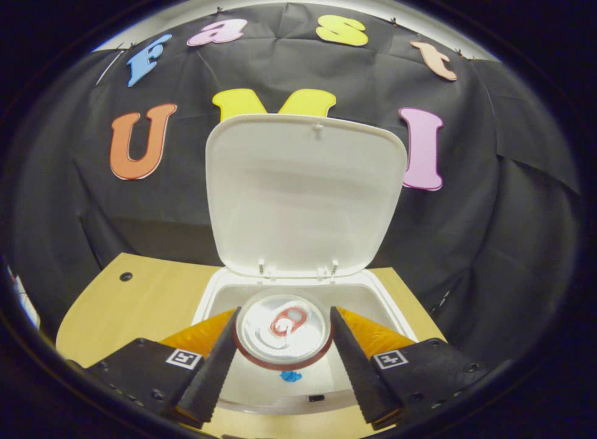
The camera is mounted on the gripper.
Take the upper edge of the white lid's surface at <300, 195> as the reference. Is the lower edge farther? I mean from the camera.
Yes
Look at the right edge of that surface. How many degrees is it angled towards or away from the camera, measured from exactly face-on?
Away by 5°
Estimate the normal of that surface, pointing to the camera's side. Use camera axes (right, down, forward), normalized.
x=0.08, y=0.49, z=-0.87
